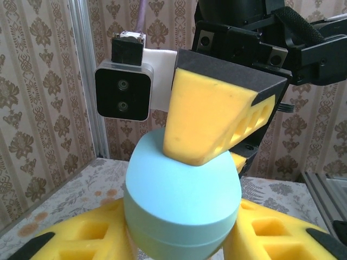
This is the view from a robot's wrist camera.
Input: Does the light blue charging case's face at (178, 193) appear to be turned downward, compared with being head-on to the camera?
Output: No.
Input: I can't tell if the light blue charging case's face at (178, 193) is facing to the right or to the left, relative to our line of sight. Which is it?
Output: To the right.
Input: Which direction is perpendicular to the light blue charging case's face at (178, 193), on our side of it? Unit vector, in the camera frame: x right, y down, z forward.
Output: (0.11, -0.80, -0.59)
